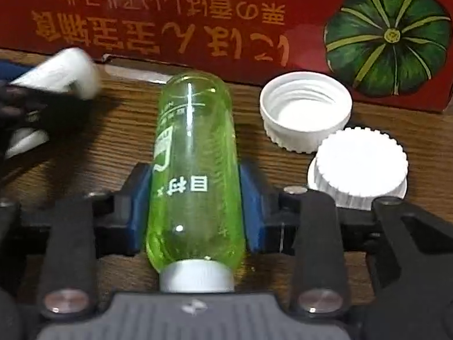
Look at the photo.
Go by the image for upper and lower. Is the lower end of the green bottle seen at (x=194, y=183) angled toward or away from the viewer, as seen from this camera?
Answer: toward the viewer
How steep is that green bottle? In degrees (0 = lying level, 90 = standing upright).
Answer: 2°
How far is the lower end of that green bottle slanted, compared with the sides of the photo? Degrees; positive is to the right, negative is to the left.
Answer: 0
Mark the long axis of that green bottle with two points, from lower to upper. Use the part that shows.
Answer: (x=194, y=292) and (x=194, y=72)
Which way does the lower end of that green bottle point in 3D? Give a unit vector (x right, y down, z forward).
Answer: [0.05, 0.77, -0.64]
